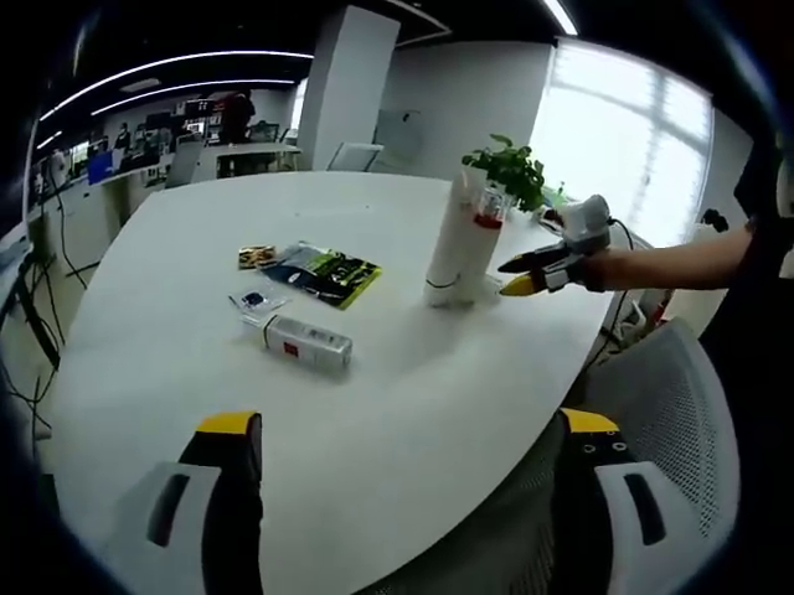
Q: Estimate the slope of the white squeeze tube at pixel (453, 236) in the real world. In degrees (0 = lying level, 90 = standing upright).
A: 87°
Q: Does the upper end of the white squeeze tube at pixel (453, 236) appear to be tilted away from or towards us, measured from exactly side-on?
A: towards us
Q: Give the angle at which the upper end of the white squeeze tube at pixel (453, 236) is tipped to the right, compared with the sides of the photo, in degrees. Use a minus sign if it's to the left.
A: 14
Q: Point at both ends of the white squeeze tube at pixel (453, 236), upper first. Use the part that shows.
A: (470, 166) and (435, 307)
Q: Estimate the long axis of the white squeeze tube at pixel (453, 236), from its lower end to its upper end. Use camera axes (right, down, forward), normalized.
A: x=0.14, y=-0.82, z=-0.56
